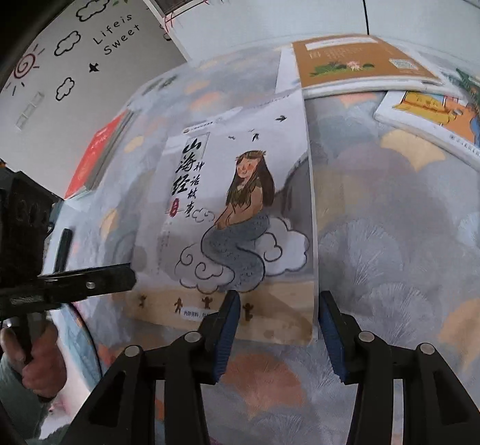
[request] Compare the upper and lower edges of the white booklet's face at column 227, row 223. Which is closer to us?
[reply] lower
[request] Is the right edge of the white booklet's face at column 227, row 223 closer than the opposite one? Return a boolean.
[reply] true
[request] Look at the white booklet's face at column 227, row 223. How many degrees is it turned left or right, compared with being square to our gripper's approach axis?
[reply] left by 21°
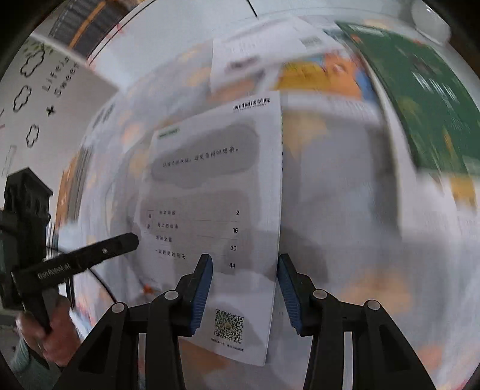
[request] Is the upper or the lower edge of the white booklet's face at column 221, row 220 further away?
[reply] upper
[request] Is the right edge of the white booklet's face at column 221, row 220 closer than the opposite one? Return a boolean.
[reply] true
